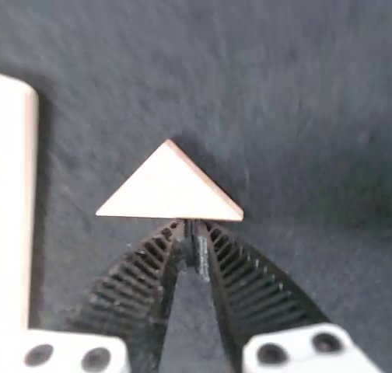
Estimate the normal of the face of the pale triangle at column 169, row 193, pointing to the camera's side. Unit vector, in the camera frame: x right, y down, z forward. x=-0.18, y=0.45, z=-0.87
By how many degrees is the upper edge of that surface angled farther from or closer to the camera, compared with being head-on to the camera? closer by 29 degrees
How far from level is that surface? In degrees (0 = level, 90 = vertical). 3 degrees
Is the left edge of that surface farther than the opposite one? yes
